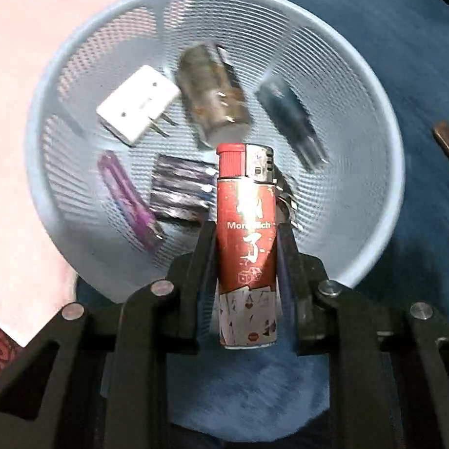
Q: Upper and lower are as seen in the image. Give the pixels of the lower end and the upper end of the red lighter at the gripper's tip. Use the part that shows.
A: (244, 349) and (249, 143)
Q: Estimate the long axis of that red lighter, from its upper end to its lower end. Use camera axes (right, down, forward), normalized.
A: [-0.03, 1.00, -0.01]
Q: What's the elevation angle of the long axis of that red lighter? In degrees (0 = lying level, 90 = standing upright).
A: 10 degrees.
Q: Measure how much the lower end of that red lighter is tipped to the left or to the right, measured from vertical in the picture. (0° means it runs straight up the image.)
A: 1 degree left.
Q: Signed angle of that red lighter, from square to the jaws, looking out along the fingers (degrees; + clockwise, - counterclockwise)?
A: 1
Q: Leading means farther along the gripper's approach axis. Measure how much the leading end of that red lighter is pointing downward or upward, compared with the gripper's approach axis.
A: 61 degrees up.
